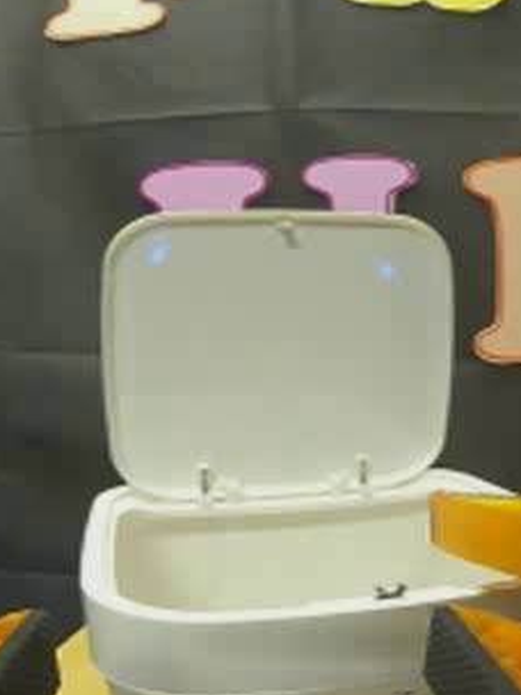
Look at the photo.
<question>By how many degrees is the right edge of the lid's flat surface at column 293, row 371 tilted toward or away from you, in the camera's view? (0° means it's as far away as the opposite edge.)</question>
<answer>Away by 13°</answer>
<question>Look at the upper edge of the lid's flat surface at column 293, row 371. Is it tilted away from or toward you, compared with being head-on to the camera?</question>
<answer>Toward</answer>
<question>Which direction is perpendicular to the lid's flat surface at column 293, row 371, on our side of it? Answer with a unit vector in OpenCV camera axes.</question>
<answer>(0.17, 0.15, -0.97)</answer>
